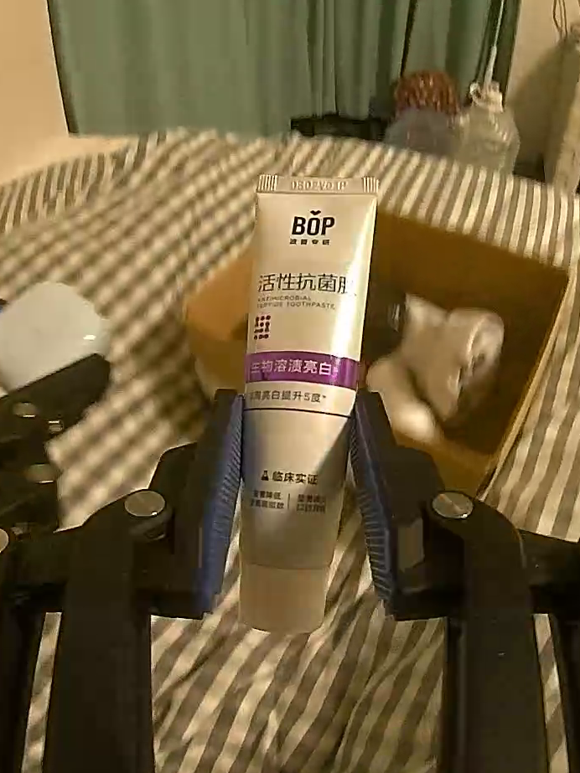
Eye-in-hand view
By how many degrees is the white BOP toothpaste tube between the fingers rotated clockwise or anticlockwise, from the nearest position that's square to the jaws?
Clockwise by 6 degrees.

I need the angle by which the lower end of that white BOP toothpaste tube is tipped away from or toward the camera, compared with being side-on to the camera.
Away by 7 degrees.

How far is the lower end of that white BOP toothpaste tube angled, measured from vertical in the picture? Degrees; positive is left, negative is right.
5

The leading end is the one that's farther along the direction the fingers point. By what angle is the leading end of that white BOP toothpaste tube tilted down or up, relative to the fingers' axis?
Up by 67 degrees.

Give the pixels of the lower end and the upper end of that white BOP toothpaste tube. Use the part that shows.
[277, 633] and [321, 173]

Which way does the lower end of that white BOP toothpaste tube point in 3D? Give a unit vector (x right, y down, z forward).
x=-0.09, y=0.99, z=0.07

